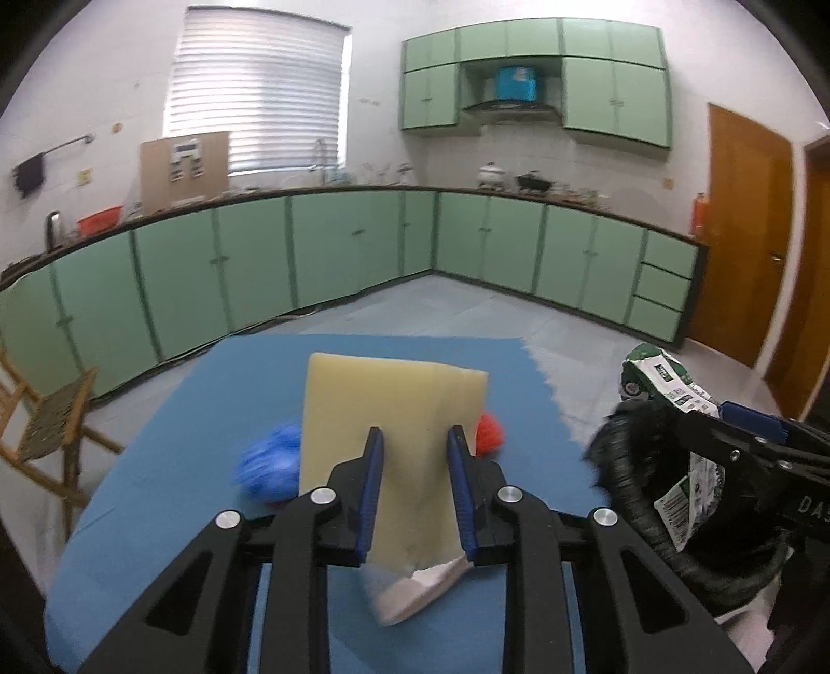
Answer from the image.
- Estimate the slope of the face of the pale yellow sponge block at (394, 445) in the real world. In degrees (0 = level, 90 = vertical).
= 54 degrees
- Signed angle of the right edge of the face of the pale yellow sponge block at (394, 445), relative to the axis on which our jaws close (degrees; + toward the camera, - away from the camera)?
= 26
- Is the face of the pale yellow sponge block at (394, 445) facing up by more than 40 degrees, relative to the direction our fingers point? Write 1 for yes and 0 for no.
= 0
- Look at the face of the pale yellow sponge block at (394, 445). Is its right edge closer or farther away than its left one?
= Closer
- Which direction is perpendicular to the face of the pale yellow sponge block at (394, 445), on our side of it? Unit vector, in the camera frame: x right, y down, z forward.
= [-0.42, -0.22, -0.88]
